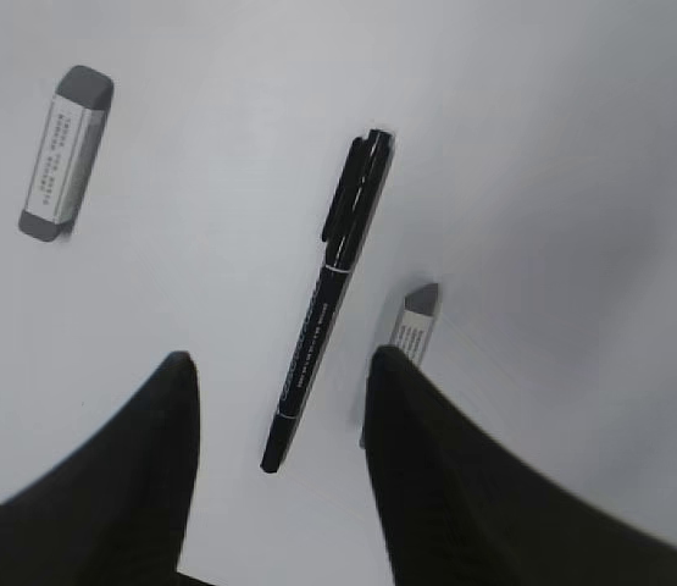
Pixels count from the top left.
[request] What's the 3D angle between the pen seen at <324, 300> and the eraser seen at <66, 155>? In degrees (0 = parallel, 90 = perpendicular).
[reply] 6 degrees
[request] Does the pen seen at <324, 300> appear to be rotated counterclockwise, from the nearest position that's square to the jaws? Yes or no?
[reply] no
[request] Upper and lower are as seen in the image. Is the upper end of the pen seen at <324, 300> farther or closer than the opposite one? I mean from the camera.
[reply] closer
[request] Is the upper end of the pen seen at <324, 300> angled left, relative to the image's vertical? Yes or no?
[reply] no
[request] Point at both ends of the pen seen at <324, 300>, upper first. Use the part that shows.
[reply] <378, 130> and <270, 473>
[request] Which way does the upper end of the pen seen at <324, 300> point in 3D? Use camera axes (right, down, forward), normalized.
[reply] (0.29, -0.90, -0.32)
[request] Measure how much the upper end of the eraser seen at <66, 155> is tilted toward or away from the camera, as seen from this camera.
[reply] 12 degrees toward
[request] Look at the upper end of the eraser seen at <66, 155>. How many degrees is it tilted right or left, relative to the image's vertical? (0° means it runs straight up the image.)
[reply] 16 degrees right
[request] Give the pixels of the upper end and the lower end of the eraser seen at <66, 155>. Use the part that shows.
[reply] <90, 68> and <42, 240>
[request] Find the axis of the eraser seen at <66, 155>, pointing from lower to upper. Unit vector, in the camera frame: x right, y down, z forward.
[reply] (0.39, -0.88, -0.26)
